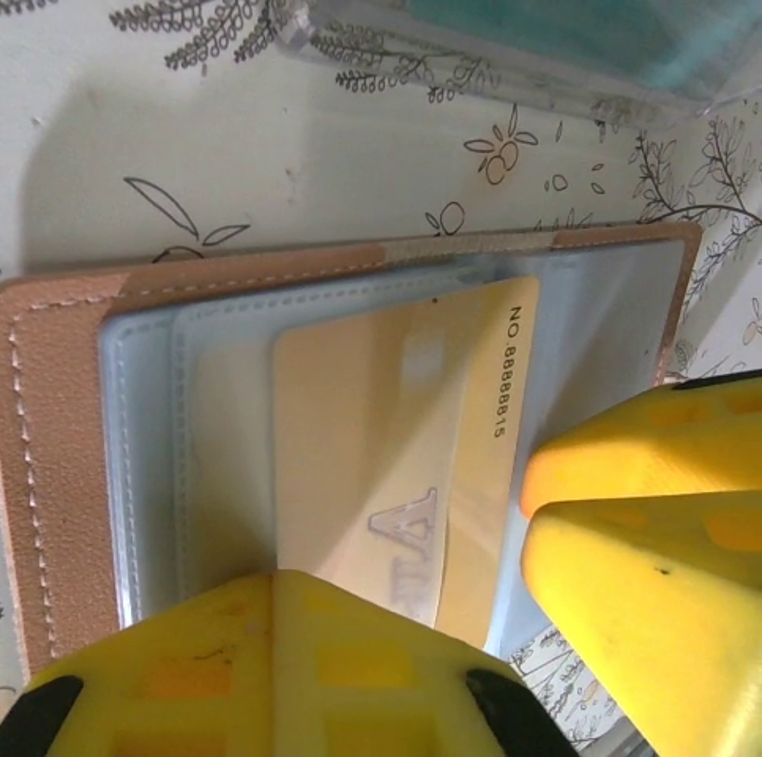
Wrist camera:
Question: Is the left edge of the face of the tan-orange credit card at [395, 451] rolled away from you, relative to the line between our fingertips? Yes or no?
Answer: no

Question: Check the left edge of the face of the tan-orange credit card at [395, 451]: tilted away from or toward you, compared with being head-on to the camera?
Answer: toward

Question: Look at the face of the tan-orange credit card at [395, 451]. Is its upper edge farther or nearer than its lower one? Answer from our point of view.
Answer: nearer

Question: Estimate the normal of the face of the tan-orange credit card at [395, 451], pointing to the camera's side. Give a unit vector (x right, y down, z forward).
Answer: (0.70, 0.27, -0.66)

